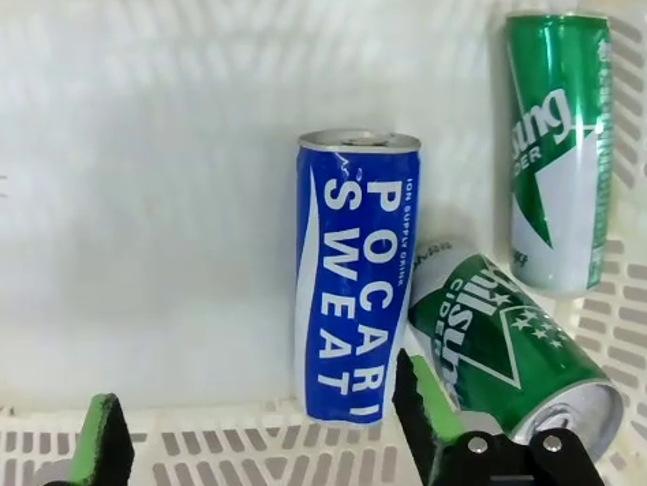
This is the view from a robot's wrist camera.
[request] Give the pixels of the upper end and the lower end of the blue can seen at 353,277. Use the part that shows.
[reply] 357,129 and 341,424
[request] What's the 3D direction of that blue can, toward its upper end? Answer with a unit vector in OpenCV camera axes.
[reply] (0.02, -0.95, -0.32)
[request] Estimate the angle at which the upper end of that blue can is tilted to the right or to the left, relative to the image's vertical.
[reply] 3° right
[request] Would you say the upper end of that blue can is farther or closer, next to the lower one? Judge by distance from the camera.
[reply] closer
